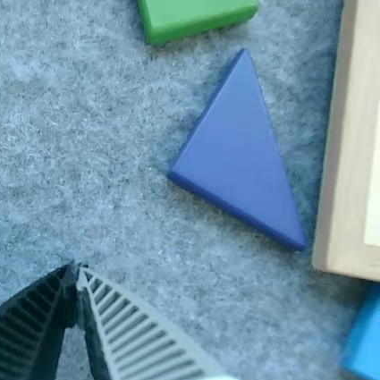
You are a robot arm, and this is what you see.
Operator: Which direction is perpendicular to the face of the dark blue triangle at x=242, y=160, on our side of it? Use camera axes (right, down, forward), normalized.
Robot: (0.19, -0.12, -0.97)
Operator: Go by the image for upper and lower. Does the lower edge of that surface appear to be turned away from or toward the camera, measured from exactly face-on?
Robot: toward
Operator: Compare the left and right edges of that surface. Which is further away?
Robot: the right edge
